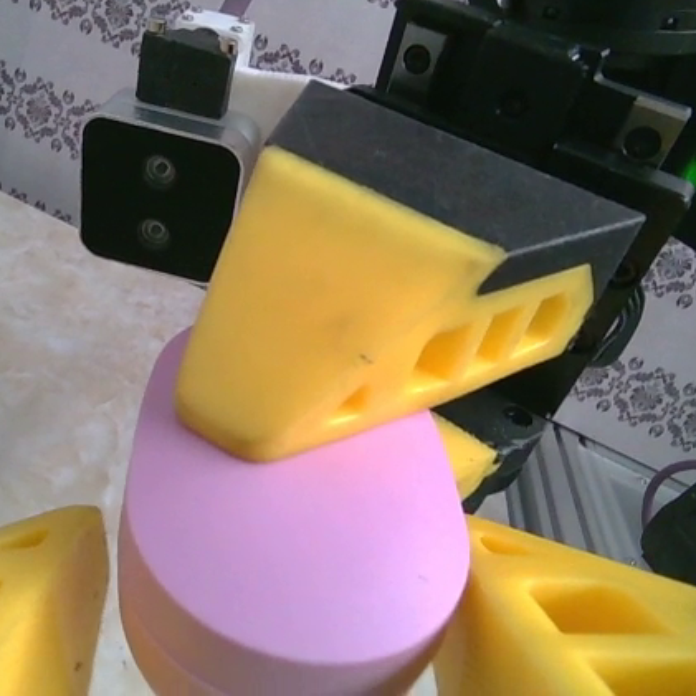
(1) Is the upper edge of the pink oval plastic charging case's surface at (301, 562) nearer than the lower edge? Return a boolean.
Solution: False
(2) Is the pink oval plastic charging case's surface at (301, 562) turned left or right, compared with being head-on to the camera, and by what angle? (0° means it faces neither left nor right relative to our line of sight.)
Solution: Right by 11 degrees
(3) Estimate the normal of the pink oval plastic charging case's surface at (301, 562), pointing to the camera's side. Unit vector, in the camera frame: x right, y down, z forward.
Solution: (0.20, -0.78, -0.60)
